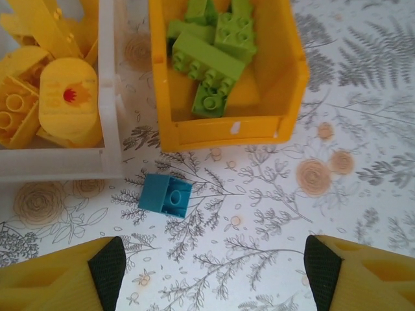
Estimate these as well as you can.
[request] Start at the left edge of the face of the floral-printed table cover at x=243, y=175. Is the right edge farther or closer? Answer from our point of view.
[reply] Farther.
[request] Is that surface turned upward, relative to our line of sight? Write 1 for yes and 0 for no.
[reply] 1
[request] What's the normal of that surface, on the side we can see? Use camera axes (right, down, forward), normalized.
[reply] x=0.18, y=-0.22, z=-0.96
